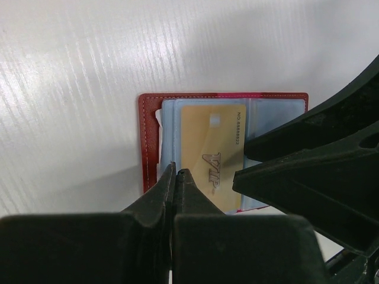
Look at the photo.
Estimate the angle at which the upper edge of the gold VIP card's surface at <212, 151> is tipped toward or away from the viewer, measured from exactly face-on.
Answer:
13 degrees toward the viewer
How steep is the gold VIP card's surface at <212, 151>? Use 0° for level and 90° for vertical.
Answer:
1 degree
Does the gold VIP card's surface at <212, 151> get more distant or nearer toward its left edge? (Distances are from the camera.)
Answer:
nearer
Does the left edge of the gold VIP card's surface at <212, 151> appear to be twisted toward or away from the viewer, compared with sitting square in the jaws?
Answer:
toward the viewer
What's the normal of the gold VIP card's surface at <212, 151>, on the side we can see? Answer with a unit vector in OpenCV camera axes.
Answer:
[0.41, 0.16, -0.90]
